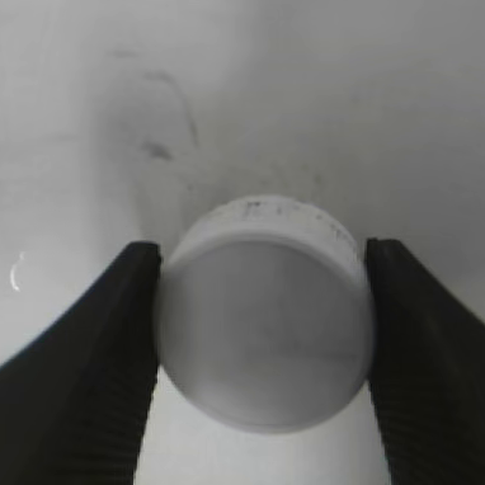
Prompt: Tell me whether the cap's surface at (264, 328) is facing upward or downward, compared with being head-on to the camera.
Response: down

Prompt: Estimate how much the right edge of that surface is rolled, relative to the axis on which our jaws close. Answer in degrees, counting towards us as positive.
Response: 8

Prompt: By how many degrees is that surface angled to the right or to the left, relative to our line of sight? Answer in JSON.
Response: {"direction": "left", "degrees": 7}

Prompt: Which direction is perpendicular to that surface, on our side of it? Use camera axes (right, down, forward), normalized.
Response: [-0.15, 0.28, -0.95]

